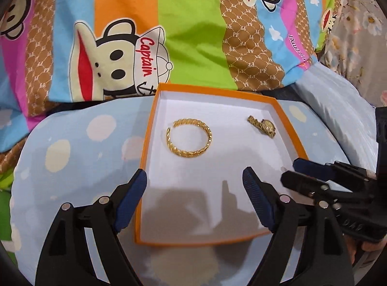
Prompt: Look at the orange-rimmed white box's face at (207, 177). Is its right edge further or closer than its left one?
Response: Further.

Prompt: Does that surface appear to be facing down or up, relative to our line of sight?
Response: Up.

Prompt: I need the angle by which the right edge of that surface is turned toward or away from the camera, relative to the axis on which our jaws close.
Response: 8° away from the camera.

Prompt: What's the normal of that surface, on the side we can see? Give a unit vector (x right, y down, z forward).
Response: (0.15, -0.56, -0.82)

